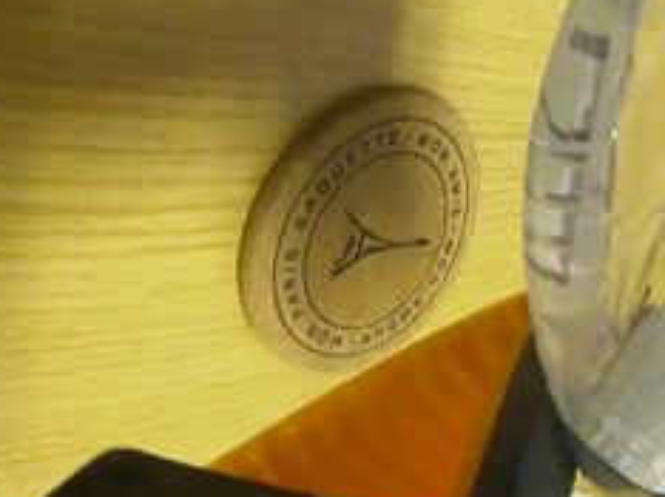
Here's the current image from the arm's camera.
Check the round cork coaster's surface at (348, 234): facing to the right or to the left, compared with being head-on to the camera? to the right
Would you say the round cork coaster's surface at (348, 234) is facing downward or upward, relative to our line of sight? downward
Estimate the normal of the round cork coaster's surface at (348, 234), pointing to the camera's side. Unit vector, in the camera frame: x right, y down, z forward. [0.72, 0.36, -0.59]
